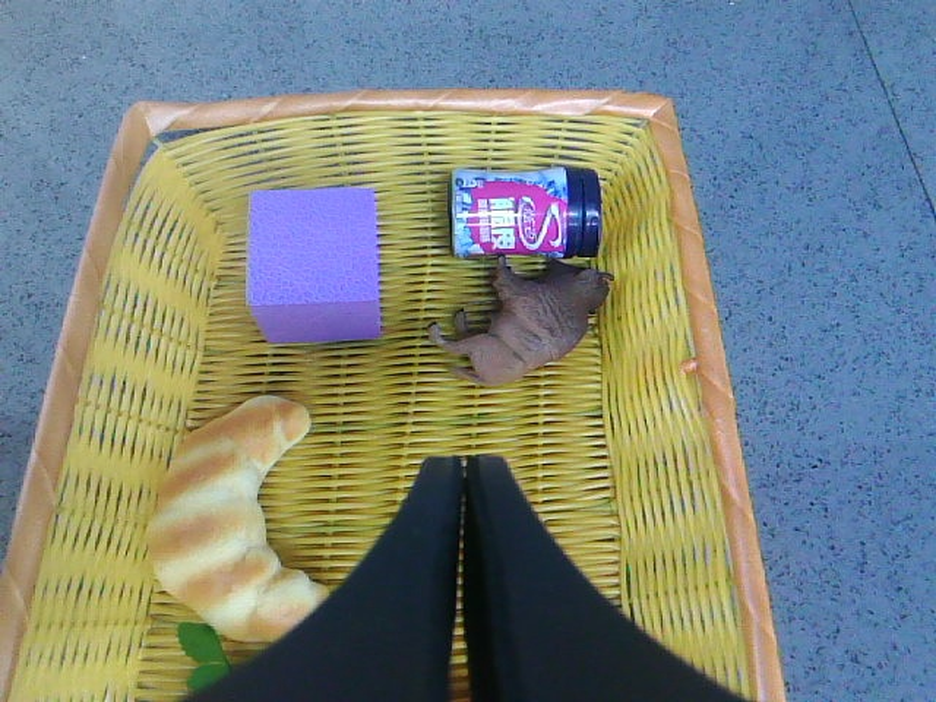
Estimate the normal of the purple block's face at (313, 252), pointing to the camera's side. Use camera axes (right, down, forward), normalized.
[0.07, -0.33, -0.94]

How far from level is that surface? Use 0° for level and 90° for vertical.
5°

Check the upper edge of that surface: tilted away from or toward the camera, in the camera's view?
Away

